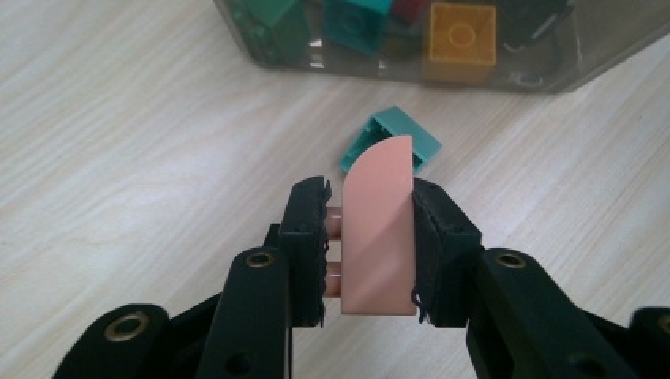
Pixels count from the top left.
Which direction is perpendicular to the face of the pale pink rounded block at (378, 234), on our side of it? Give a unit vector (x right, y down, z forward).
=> [-0.08, -0.24, -0.97]
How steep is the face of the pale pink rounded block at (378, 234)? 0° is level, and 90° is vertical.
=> 6 degrees
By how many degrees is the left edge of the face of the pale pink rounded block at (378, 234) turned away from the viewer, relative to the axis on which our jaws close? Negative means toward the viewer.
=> 5
